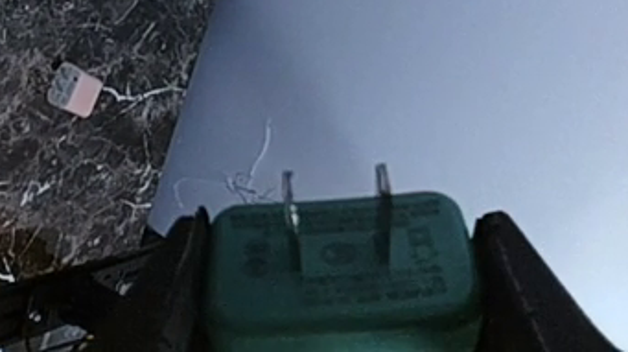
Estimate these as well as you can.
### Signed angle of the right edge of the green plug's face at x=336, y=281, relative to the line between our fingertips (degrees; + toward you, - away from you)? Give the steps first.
Normal (right, down, forward): x=-0.10, y=-0.40, z=-0.91
Line between the fingertips: x=1.00, y=0.00, z=-0.06
Result: 3

